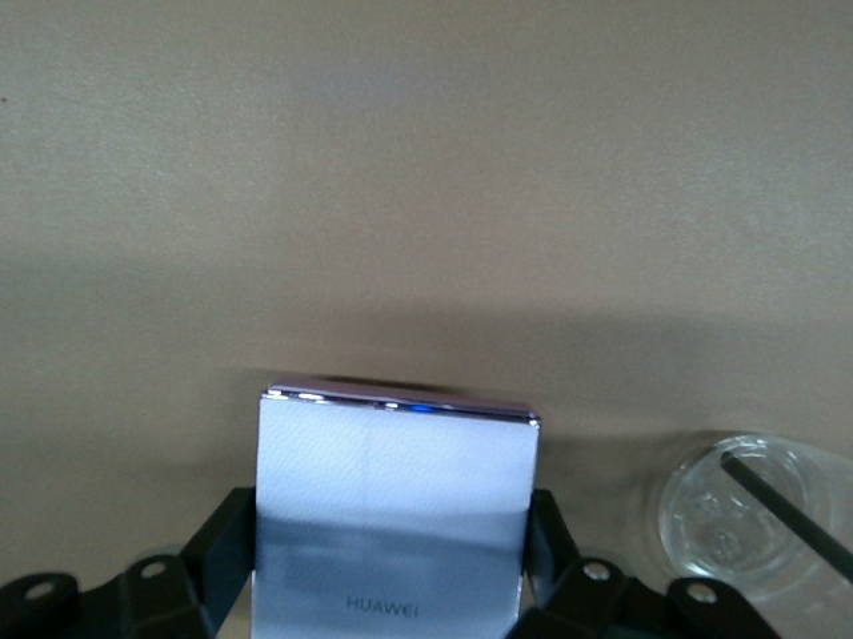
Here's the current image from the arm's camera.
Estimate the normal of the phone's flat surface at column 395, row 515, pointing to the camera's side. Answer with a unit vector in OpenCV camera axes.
[-0.03, 0.11, -0.99]

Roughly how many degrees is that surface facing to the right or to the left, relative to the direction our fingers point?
To the left by 2 degrees.

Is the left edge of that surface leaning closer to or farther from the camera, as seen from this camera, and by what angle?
Farther from the camera by 6 degrees.

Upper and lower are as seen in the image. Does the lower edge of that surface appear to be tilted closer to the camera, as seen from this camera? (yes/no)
No.

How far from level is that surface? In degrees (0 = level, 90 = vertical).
6 degrees.

